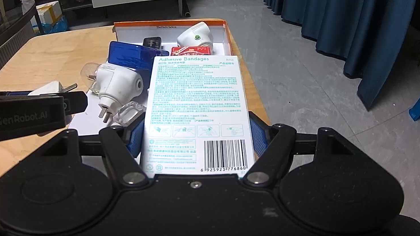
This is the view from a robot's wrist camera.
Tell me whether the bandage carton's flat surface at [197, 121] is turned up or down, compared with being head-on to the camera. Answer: up
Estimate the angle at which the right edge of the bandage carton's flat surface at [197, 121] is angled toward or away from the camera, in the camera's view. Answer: 0 degrees
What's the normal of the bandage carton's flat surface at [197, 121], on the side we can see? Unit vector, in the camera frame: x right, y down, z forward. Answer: (0.05, -0.47, -0.88)
